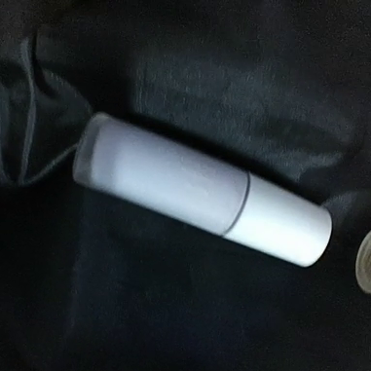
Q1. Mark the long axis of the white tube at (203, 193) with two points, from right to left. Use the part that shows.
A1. (325, 248) and (80, 141)

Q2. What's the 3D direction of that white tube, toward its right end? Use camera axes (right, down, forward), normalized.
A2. [0.91, 0.40, 0.12]

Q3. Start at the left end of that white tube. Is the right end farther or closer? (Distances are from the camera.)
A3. farther

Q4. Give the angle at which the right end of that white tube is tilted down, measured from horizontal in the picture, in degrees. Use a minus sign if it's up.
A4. 24

